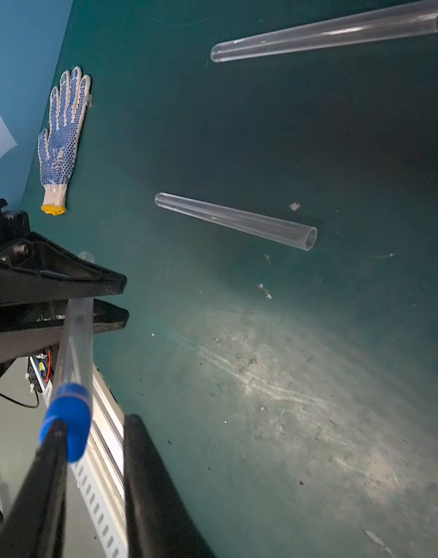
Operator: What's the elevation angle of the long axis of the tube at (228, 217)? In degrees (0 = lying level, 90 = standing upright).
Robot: 0 degrees
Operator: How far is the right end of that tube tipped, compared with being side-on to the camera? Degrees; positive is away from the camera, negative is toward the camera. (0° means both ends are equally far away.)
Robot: -35
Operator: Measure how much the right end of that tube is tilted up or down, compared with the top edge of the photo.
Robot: 15 degrees down
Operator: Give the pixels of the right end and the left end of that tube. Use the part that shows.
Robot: (315, 240) and (154, 197)
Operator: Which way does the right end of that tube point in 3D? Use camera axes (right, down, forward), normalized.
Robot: (0.78, 0.36, -0.52)
